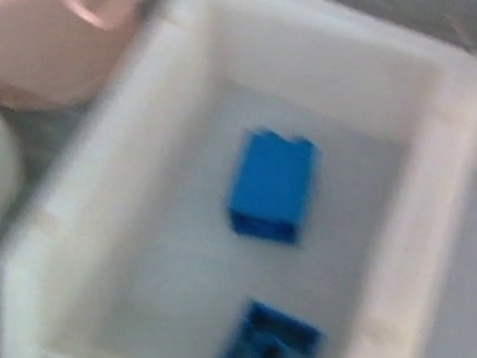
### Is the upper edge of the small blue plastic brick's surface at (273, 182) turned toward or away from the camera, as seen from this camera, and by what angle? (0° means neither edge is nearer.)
24 deg away

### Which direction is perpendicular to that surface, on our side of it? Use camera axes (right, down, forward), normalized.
x=-0.07, y=-0.41, z=-0.91

